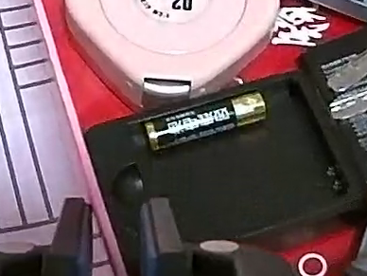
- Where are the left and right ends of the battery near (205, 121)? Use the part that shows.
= (145, 138) and (266, 103)
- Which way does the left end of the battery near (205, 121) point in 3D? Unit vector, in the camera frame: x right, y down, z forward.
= (-0.94, 0.27, -0.19)
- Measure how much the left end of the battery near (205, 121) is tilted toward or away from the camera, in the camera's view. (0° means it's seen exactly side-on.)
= 13° toward the camera
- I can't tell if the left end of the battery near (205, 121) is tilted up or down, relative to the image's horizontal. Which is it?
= down
